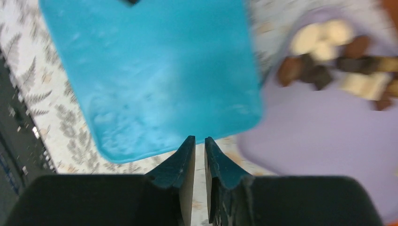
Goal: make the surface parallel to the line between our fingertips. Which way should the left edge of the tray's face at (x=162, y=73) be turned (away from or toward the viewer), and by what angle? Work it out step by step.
Normal (right, down, forward): [0.08, 0.20, -0.98]
Line between the fingertips: [1.00, -0.01, -0.02]
Result: Turn it away from the viewer by 6°
